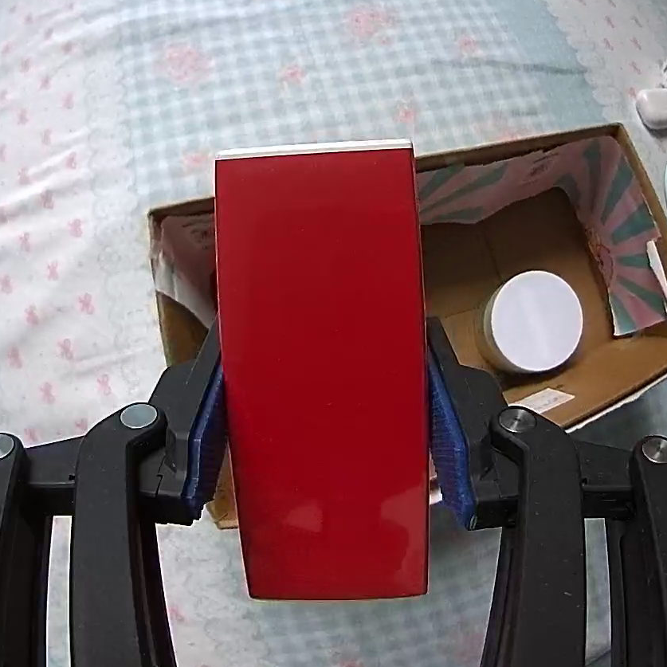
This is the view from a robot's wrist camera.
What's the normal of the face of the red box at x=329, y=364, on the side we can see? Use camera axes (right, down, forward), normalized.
[0.04, 0.14, -0.99]
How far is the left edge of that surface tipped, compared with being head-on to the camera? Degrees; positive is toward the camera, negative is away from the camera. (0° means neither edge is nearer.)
2
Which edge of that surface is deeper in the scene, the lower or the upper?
the lower edge
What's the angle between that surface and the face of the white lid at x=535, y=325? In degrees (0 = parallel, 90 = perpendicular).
14°
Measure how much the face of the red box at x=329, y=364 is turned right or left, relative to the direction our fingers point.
1° right
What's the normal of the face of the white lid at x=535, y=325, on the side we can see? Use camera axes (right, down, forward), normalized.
[0.01, -0.10, -1.00]
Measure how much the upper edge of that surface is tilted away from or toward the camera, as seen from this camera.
7° away from the camera
